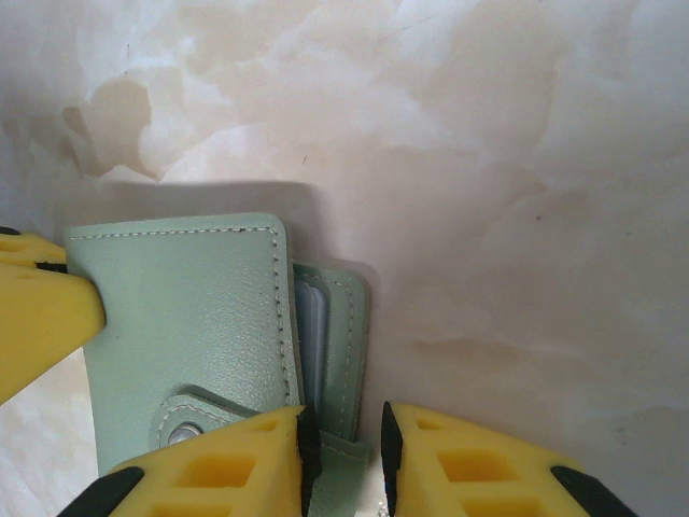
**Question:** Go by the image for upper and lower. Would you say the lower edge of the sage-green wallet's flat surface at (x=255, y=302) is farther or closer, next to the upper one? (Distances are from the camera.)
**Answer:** Farther

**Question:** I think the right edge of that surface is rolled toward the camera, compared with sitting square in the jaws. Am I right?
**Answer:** Yes

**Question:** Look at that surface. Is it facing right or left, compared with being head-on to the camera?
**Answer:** Left

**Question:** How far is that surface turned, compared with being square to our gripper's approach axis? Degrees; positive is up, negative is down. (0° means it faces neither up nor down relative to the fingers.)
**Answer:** 12

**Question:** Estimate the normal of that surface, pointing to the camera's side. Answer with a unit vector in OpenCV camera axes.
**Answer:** (-0.34, 0.22, -0.91)

